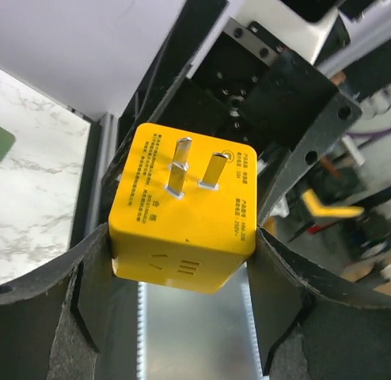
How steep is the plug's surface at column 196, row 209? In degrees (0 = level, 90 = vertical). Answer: 37 degrees
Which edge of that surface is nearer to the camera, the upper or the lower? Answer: lower
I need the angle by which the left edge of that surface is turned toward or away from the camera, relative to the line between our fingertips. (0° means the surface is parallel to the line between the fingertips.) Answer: toward by 10 degrees
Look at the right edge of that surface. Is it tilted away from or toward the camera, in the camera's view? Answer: away
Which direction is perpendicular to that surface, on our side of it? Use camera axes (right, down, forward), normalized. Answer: (0.19, -0.53, -0.83)
